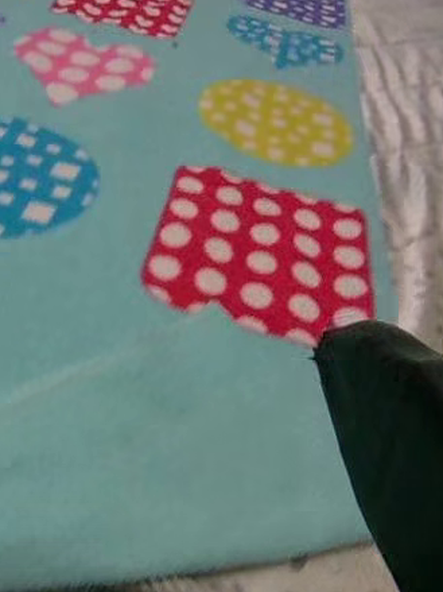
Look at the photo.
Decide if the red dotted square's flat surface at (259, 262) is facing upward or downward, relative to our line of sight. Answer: Up
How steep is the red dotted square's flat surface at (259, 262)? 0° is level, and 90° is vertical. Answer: 1 degree
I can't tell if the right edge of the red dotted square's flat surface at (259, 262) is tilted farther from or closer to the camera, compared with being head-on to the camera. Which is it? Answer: Farther
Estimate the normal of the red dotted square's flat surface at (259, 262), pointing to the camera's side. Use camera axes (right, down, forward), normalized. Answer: (0.30, -0.67, -0.68)
